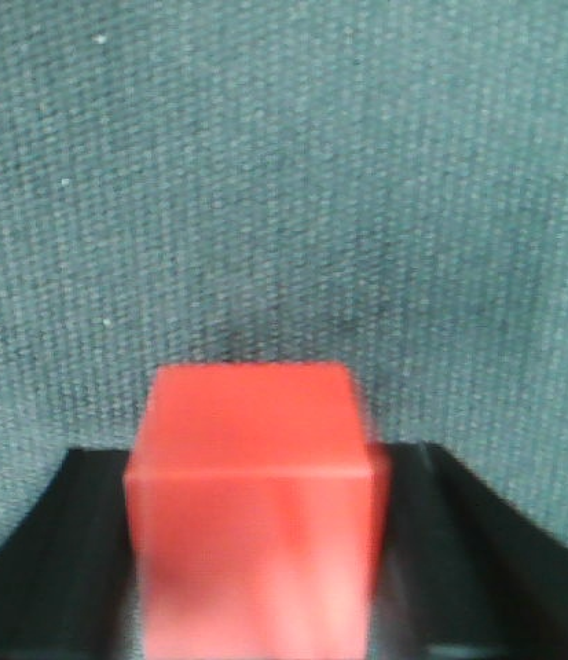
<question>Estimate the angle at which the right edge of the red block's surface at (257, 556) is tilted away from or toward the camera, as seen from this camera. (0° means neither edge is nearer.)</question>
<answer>0 deg.</answer>
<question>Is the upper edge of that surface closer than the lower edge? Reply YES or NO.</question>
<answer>YES</answer>
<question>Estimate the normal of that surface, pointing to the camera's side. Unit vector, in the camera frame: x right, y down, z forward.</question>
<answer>(0.04, 0.40, -0.92)</answer>
